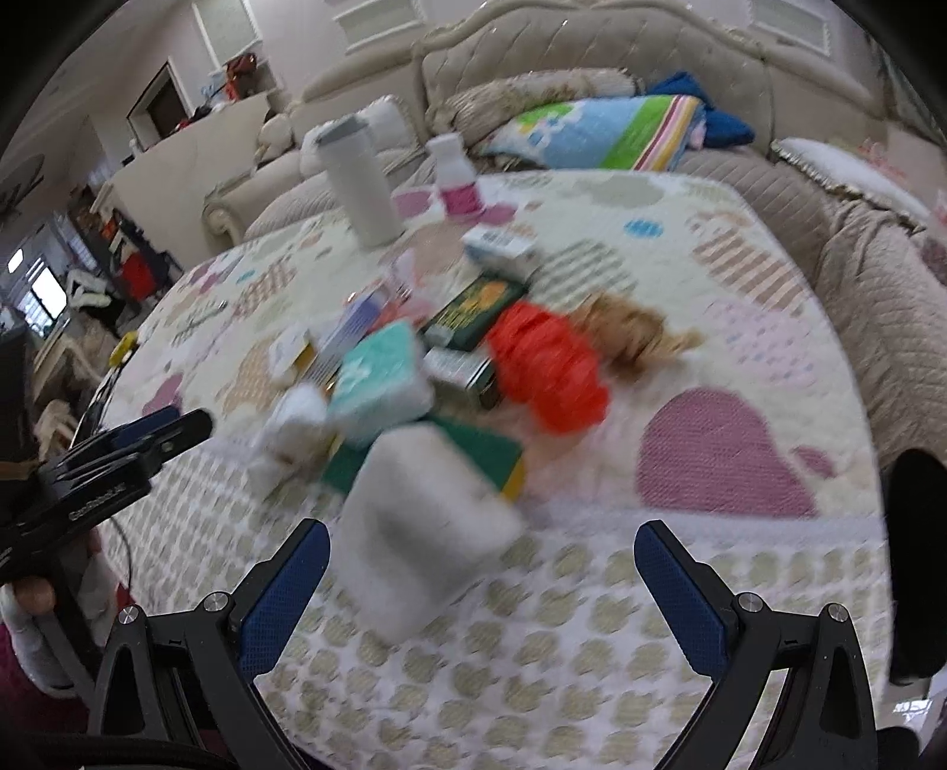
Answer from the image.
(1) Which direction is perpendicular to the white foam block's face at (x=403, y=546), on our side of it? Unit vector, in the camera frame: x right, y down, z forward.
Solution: [-0.52, -0.05, -0.85]
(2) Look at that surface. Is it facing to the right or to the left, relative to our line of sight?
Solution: to the left
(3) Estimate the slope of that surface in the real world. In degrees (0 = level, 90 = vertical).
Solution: 38°
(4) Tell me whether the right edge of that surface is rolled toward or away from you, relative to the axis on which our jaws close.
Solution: toward me
